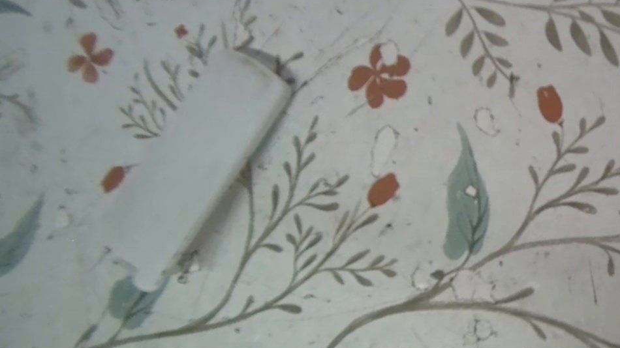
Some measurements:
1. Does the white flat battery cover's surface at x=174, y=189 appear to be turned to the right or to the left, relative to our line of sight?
To the left
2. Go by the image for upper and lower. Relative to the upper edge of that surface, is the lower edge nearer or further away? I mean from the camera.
Nearer
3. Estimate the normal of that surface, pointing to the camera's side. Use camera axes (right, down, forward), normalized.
x=-0.63, y=-0.33, z=-0.71
